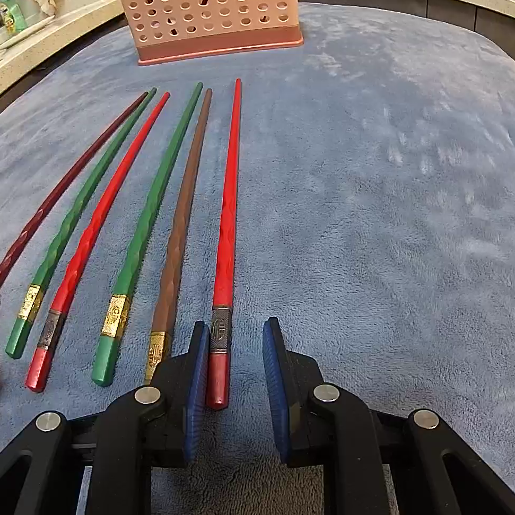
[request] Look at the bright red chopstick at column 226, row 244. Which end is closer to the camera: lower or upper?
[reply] The lower end.
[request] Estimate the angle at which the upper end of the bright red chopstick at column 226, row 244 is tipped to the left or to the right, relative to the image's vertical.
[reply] To the right by 4°.
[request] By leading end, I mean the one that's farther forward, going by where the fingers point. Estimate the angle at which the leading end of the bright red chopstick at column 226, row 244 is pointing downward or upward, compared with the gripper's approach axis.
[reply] Upward by 39°.
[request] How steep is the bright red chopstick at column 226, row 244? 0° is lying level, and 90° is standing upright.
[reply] 0°.
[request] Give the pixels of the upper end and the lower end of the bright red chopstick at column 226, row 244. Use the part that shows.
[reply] column 238, row 79 and column 216, row 409
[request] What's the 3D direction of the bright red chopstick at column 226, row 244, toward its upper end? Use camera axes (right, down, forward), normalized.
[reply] [0.00, -0.82, 0.57]
